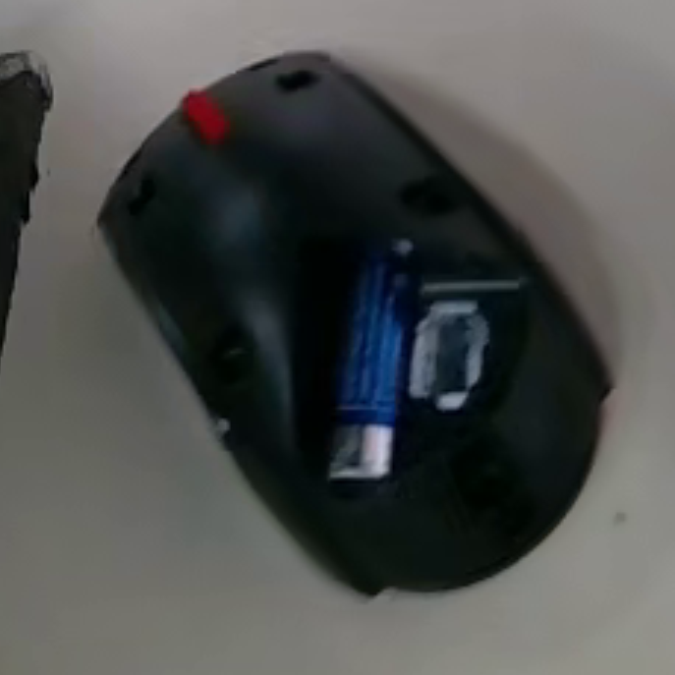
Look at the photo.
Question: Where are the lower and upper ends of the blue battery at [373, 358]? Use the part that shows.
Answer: [357, 483] and [389, 240]

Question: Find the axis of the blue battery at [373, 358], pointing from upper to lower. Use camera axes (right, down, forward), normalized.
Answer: (-0.14, 0.97, -0.19)

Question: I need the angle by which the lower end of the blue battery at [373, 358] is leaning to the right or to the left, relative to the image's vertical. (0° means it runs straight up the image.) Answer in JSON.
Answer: {"direction": "left", "degrees": 7}

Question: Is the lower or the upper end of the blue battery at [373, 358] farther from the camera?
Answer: the upper end

